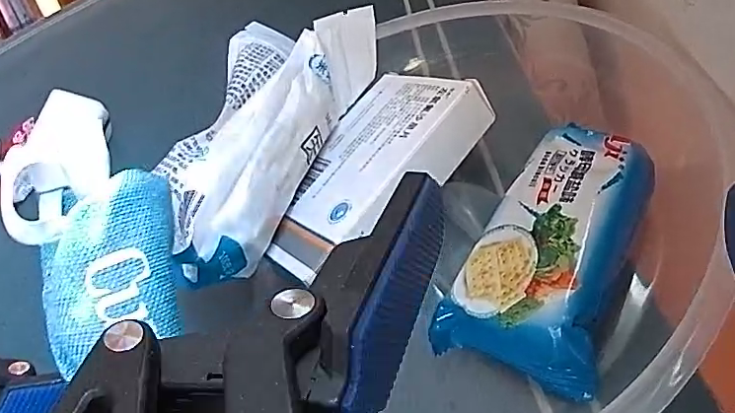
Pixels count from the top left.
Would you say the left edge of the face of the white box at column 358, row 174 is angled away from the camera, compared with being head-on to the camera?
yes
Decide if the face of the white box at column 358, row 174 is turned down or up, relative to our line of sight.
up
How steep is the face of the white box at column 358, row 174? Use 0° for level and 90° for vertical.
8 deg
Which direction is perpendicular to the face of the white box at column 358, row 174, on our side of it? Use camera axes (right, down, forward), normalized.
x=-0.51, y=-0.63, z=-0.59
